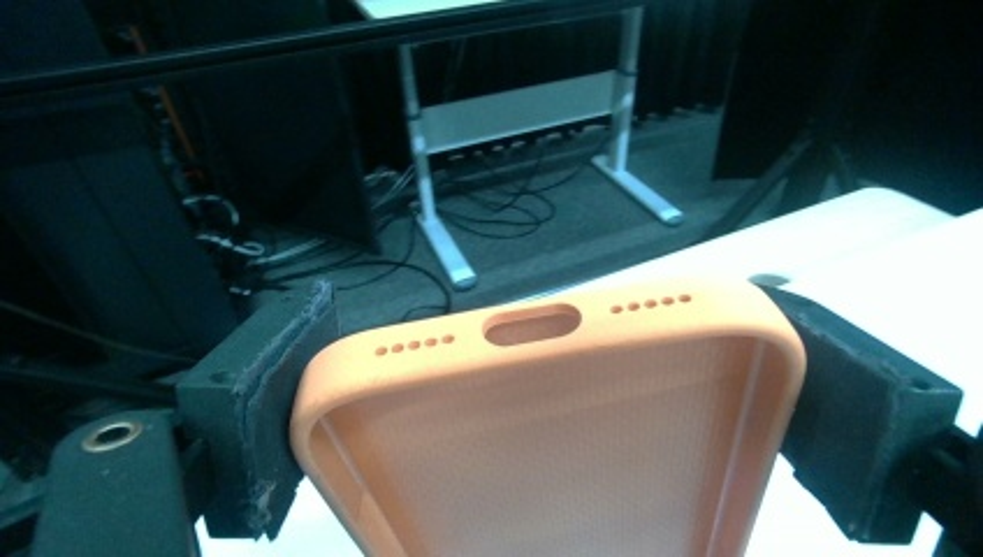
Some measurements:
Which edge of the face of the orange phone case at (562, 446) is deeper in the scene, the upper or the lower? lower
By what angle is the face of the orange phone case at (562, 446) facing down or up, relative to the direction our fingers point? down by 18 deg
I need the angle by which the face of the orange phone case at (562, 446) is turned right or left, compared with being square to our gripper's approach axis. right by 4 deg
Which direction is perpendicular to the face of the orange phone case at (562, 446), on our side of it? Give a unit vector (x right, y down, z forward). x=0.06, y=0.58, z=-0.81
